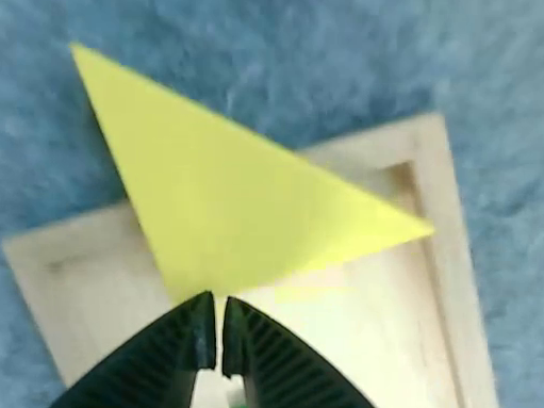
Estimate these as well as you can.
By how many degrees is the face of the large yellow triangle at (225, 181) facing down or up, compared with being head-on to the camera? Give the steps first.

Normal (right, down, forward): [-0.01, 0.20, -0.98]
Result: 9 degrees down

